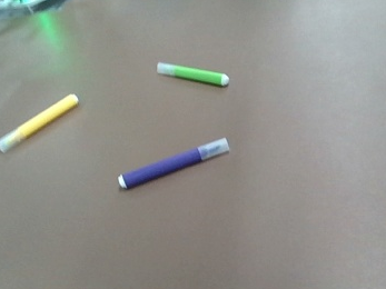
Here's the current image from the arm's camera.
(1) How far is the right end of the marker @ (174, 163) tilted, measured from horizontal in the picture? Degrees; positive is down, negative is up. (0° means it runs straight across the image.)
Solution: -20
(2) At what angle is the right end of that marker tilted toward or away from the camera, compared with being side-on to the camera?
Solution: 3 degrees away.
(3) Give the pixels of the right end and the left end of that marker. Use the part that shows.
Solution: (228, 144) and (119, 183)
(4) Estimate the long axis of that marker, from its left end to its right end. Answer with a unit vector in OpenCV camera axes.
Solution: x=0.93, y=-0.34, z=0.10
